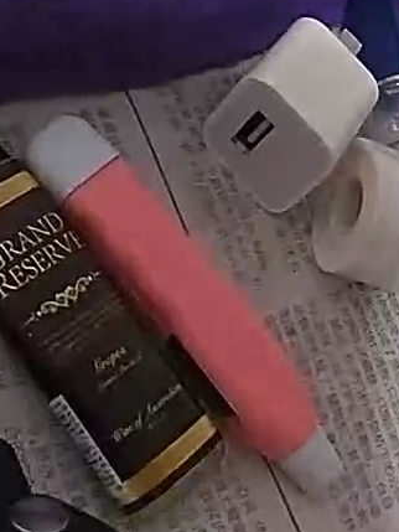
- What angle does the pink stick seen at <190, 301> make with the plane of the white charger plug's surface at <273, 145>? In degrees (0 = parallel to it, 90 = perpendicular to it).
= 2 deg
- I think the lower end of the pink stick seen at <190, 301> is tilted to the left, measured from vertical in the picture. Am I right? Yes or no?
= No
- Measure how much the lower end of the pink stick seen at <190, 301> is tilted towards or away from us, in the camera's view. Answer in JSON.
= {"direction": "away", "degrees": 2}
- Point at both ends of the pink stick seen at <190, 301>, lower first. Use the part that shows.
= <325, 485> and <43, 124>
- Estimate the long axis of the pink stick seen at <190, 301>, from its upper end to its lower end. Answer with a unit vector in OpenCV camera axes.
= [0.64, 0.77, 0.01]
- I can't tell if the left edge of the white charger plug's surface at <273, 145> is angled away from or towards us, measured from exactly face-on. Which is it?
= Away
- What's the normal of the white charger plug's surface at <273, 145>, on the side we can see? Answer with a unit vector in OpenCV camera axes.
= [-0.57, 0.54, -0.61]
